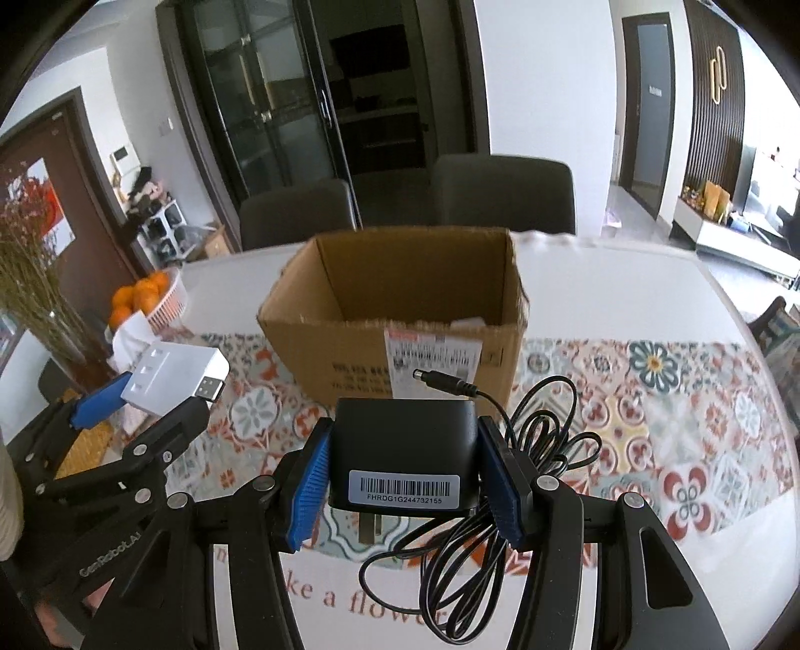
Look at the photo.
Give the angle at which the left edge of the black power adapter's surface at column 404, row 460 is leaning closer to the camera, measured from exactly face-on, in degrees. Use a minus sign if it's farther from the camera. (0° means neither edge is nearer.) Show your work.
Normal (right, down, forward): [-0.10, -0.41, -0.91]
Result: -5
